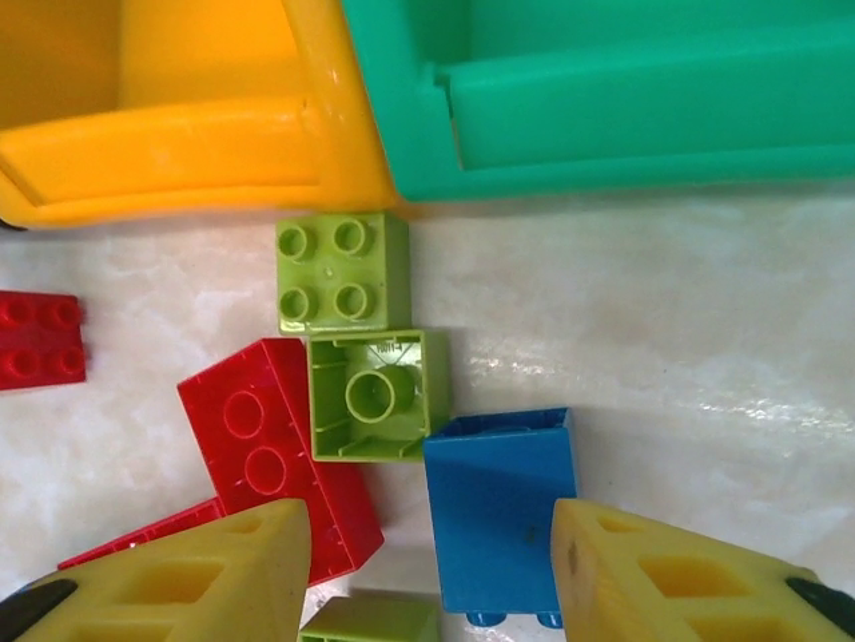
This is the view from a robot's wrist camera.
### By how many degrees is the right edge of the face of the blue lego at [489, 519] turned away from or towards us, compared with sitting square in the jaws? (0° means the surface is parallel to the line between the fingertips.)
16 deg towards us.

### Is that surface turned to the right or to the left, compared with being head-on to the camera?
To the left.

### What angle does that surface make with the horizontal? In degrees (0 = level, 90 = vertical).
5 deg.

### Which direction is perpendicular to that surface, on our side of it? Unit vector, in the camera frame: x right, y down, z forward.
x=-0.28, y=0.06, z=-0.96

